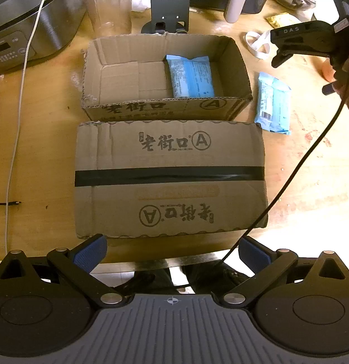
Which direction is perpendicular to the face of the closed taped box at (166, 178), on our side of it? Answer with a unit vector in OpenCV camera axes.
x=0.13, y=-0.11, z=-0.99
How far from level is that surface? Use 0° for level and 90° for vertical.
0 deg
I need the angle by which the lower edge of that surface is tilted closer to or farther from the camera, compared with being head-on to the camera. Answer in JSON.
{"direction": "closer", "degrees": 7}
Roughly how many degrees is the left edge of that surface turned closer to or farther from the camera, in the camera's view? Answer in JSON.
{"direction": "closer", "degrees": 5}
